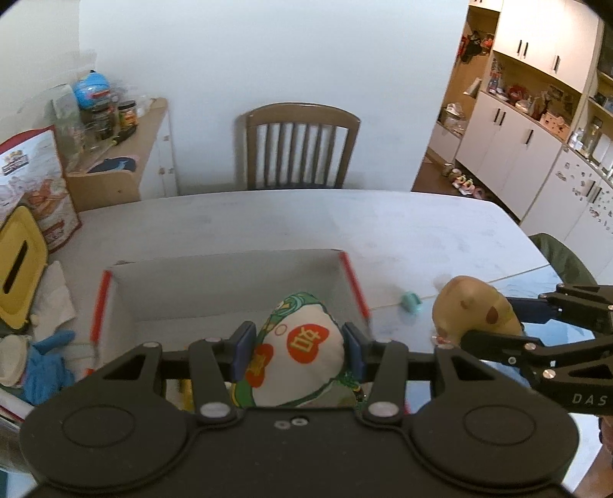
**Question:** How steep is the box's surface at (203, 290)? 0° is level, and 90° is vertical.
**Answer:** 86°.

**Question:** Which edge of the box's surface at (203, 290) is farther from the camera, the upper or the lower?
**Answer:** Lower.

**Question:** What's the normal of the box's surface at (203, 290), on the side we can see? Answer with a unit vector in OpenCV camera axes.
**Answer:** (0.25, 0.65, -0.72)

